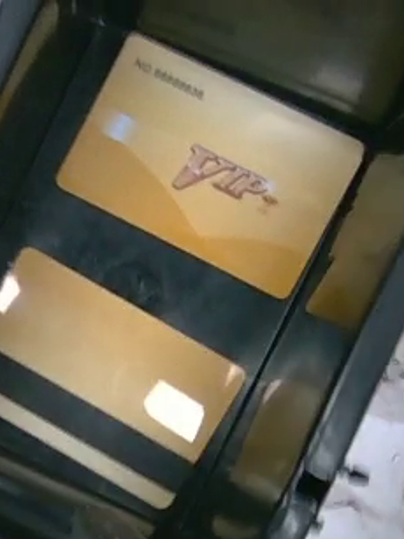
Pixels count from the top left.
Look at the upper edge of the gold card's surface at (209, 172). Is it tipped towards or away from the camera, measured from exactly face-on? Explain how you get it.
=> Normal (right, down, forward): (0.15, -0.13, -0.98)
Result: Away.
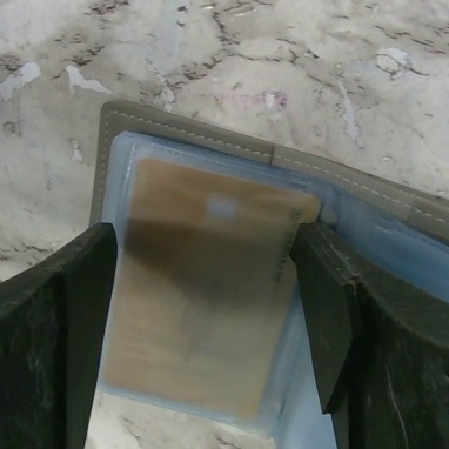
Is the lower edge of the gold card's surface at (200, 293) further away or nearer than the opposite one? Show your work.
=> Normal (right, down, forward): (-0.12, 0.40, -0.91)
Result: Further away.
